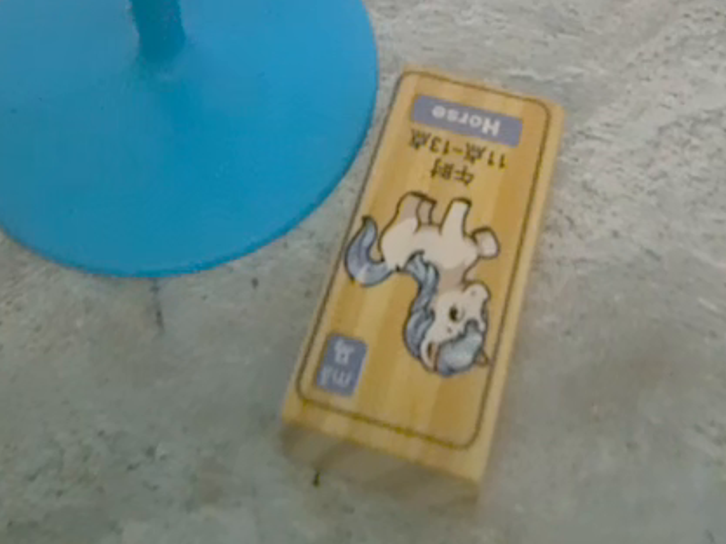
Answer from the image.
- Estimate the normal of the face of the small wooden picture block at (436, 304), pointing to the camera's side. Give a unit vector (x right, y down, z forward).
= [-0.04, -0.46, -0.89]
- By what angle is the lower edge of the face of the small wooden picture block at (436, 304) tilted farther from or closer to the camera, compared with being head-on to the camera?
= closer by 26°
